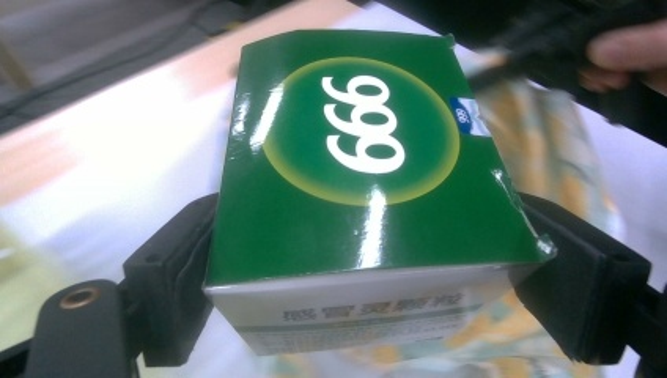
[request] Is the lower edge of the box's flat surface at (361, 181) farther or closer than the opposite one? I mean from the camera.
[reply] Closer
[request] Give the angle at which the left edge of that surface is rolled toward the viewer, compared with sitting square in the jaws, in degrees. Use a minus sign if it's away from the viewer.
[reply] 3
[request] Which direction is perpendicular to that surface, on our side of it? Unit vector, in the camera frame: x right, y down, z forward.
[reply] [0.05, -0.48, -0.88]
